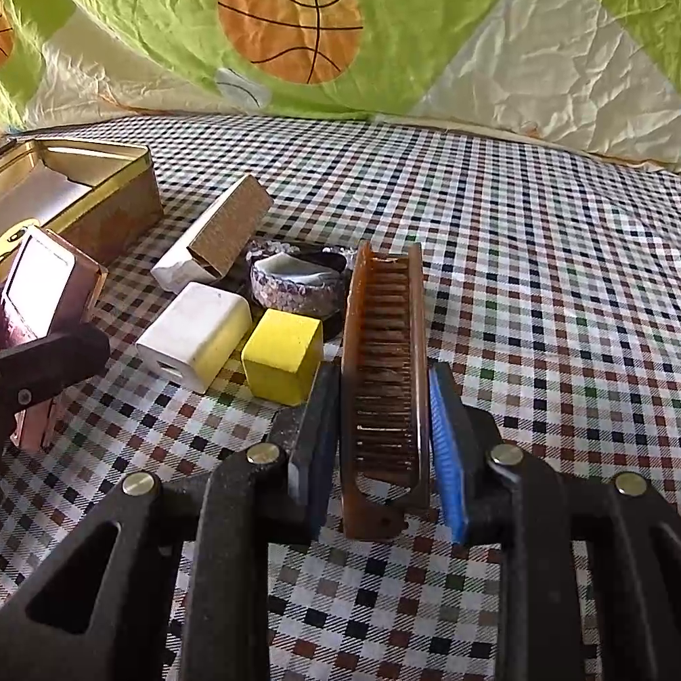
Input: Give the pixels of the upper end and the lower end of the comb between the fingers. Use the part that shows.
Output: (386, 242) and (385, 541)
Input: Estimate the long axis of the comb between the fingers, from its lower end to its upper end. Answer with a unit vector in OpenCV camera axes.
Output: x=0.06, y=-0.89, z=0.45
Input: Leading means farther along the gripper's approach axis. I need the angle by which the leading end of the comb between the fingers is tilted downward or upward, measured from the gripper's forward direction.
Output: 38 deg up
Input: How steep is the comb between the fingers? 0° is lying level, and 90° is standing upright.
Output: 15 deg
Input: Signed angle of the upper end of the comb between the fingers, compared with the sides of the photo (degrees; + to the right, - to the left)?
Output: 0
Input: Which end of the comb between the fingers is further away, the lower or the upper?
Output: upper
